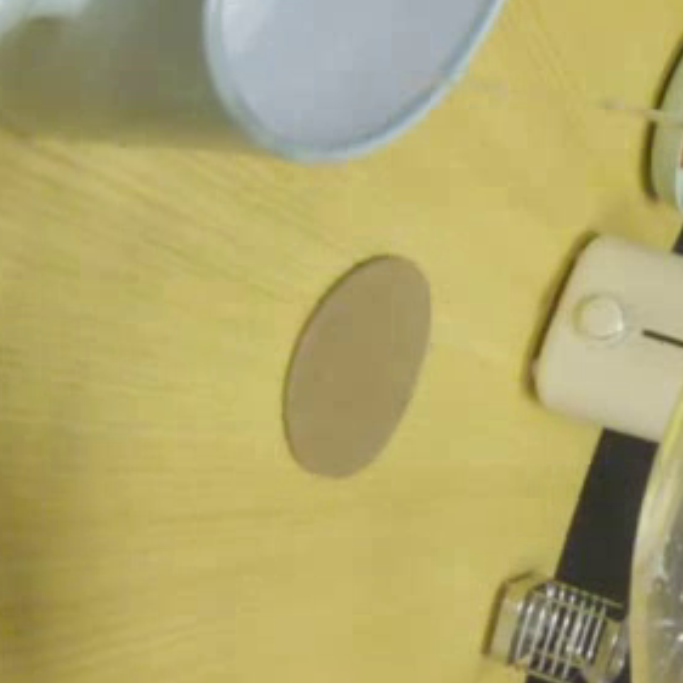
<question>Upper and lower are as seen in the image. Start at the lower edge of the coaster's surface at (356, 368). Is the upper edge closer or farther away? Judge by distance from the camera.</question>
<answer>closer</answer>
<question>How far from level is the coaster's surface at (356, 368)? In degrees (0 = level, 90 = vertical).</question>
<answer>0°</answer>
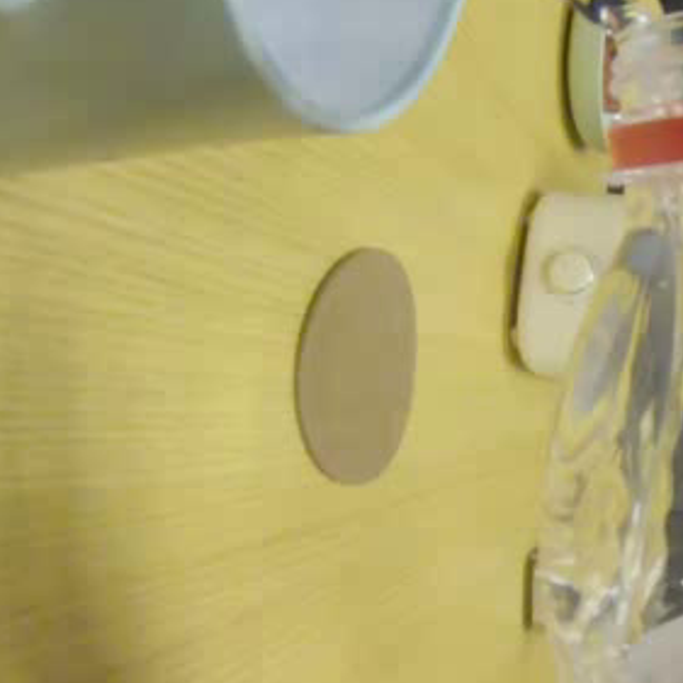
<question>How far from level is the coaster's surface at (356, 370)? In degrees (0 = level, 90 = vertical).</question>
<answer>0°</answer>
